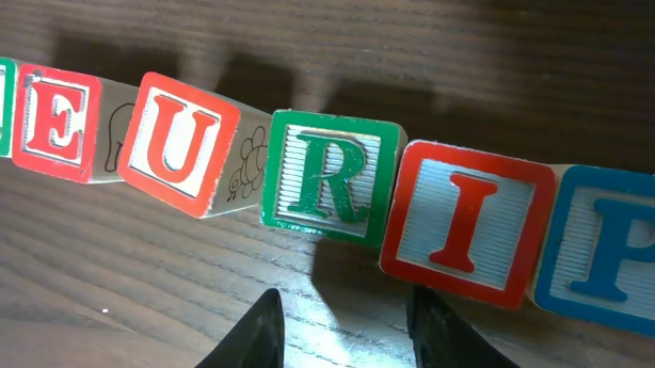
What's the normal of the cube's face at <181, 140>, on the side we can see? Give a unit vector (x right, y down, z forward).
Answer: (-0.26, 0.04, -0.96)
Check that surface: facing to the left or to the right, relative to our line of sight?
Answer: to the left
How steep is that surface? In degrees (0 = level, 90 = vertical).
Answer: 1°
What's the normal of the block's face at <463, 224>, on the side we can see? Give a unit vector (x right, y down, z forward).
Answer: (-0.28, 0.05, -0.96)
